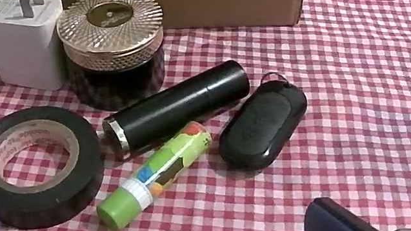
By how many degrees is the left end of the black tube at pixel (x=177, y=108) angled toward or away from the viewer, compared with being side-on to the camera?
toward the viewer by 21°

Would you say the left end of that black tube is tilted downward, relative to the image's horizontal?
yes

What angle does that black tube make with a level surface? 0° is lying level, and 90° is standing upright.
2°

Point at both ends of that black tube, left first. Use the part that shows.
(x=109, y=144) and (x=244, y=71)

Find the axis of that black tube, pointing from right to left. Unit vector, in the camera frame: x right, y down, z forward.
[-0.80, 0.45, -0.39]

